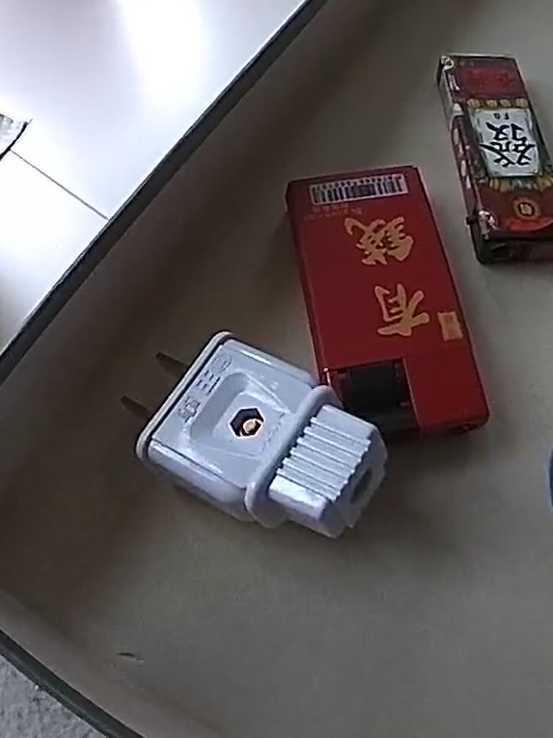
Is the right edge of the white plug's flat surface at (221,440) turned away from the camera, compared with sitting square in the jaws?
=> no
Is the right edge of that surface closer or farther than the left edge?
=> closer
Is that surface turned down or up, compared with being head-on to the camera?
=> up
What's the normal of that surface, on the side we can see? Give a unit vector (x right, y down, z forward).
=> [-0.25, -0.47, -0.85]
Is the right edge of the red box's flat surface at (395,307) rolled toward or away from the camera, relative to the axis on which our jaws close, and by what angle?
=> 4° toward the camera
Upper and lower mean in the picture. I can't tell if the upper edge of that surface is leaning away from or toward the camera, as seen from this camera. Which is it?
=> away from the camera
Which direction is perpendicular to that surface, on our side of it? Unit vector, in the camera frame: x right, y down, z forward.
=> [-0.01, -0.39, -0.92]
